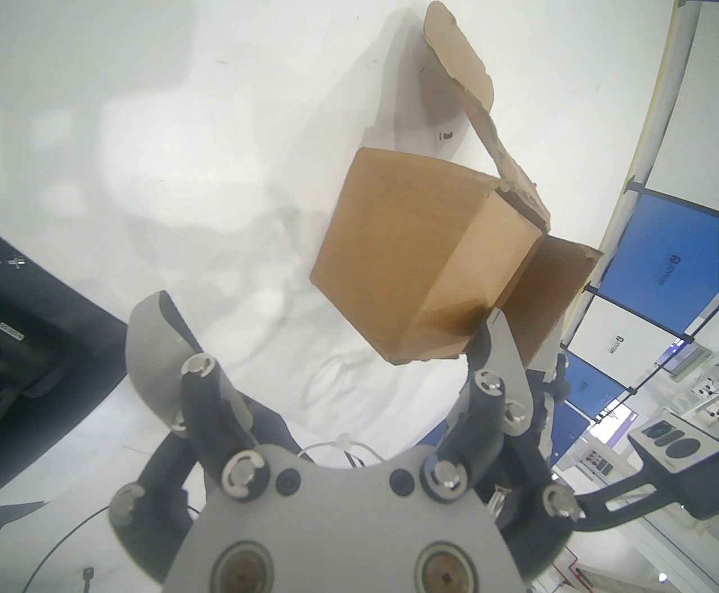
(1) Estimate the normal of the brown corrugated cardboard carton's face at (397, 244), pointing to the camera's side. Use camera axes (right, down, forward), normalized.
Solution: [-0.70, -0.04, -0.71]
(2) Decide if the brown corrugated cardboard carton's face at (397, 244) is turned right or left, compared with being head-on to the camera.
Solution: Left.
